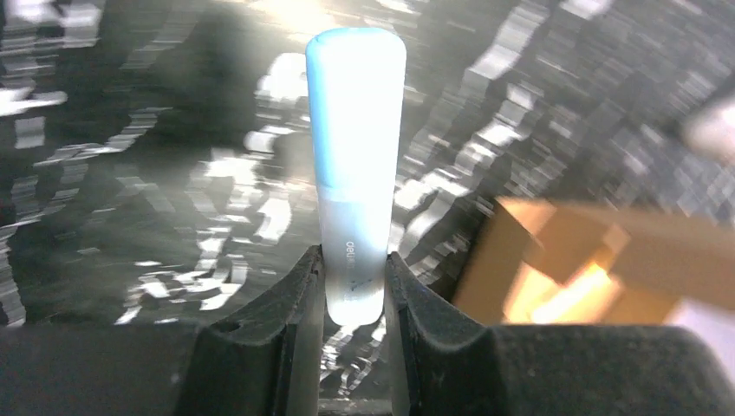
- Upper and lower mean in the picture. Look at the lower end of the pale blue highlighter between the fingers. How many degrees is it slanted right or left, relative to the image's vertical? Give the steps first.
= Ends: lower column 351, row 325; upper column 356, row 27
Result: left by 1°
